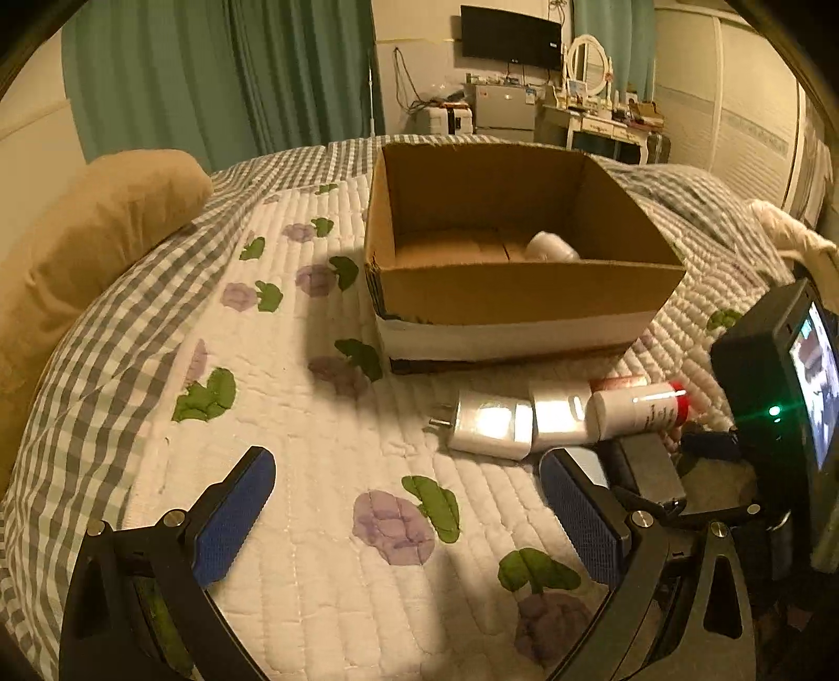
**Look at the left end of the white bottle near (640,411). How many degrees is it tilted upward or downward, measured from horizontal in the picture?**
Downward by 10°.

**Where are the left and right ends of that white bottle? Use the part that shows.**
(590,419) and (689,401)

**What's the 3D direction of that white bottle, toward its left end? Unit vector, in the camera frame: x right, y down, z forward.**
[-0.97, 0.12, 0.19]

